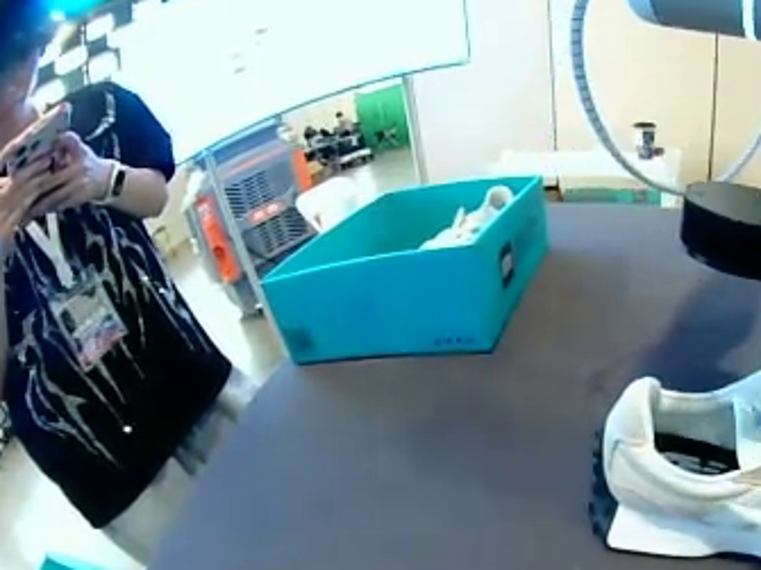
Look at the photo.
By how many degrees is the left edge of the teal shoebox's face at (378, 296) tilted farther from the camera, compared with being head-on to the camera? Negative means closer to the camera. 28
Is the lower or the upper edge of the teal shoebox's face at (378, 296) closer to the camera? upper
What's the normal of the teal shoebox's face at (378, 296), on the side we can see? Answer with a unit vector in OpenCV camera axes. (-0.41, 0.47, -0.79)
